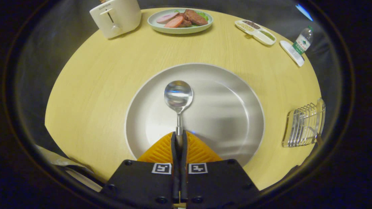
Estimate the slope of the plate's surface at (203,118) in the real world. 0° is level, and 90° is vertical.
1 degree
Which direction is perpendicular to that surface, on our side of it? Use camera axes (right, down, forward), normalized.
(0.01, -0.24, -0.97)
